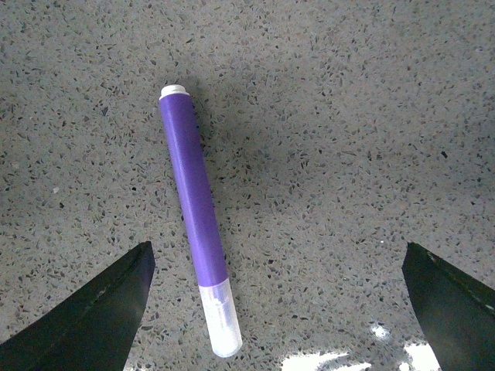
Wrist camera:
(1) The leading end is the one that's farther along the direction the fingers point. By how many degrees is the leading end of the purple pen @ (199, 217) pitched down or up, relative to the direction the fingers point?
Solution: 61° up.
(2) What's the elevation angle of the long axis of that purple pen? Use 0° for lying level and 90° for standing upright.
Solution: 3°.
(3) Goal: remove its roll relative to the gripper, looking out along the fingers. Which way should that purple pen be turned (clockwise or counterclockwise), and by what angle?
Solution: Turn it 15° clockwise.
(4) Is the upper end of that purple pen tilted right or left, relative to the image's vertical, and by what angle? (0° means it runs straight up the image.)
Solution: 12° left.
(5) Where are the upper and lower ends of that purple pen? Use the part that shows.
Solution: (172, 84) and (229, 356)
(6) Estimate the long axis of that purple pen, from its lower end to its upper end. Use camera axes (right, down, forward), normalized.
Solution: [-0.20, -0.98, 0.00]
